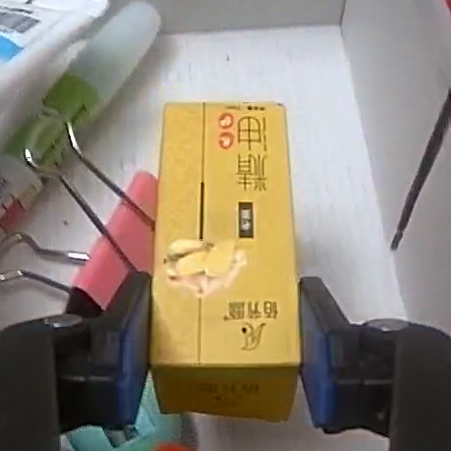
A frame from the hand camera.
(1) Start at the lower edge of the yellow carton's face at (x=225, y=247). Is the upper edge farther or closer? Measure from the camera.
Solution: Farther
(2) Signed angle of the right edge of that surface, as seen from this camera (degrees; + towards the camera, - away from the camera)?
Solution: 0
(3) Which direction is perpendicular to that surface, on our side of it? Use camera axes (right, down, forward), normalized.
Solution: (0.00, -0.54, -0.84)
